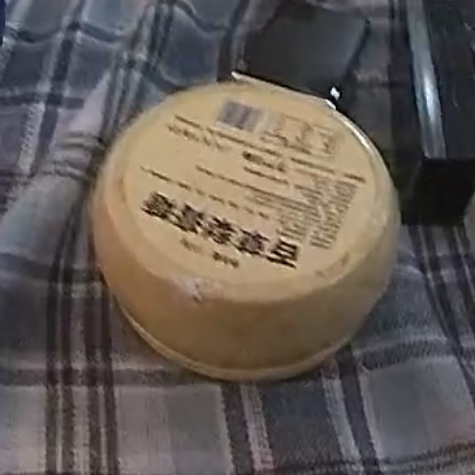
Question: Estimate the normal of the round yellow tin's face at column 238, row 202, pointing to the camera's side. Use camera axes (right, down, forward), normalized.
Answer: [0.03, -0.51, -0.86]

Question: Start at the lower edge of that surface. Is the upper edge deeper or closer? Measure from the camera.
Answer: Deeper.

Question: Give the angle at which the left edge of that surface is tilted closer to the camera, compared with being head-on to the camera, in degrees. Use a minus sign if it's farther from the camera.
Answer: 2

